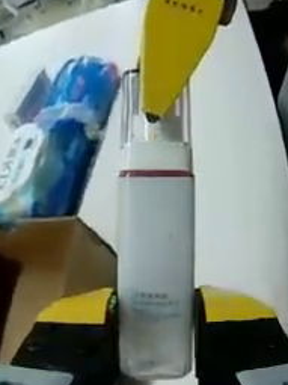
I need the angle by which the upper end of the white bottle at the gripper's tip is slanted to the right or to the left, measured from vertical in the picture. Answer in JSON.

{"direction": "right", "degrees": 1}

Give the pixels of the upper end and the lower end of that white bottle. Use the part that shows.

x=158, y=71 and x=154, y=378

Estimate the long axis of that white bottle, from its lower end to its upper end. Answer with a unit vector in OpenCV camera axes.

[0.01, -1.00, 0.03]

